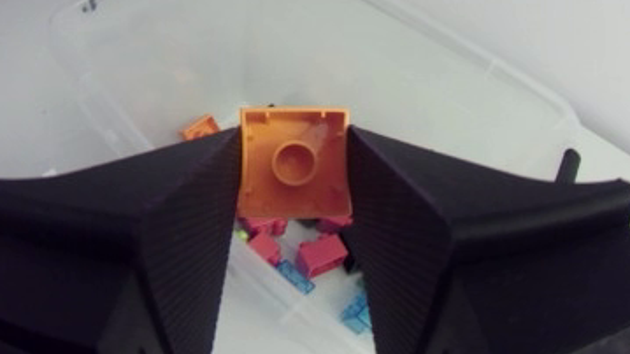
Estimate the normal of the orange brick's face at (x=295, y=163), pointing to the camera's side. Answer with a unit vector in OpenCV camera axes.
[0.04, 0.19, -0.98]
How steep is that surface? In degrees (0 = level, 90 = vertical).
41 degrees
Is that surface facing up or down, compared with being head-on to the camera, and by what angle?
9 degrees down
